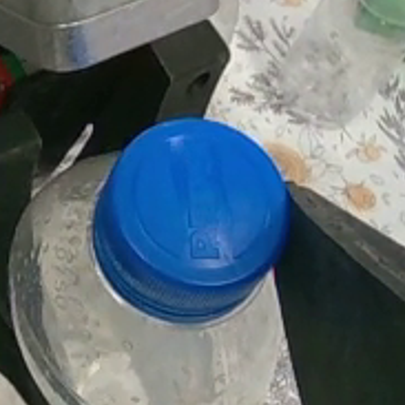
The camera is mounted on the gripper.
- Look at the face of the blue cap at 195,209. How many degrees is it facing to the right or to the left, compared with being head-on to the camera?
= To the right by 10°.
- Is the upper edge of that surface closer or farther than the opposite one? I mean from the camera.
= Farther.
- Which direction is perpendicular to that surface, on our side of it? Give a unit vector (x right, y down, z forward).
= x=0.17, y=-0.42, z=-0.89
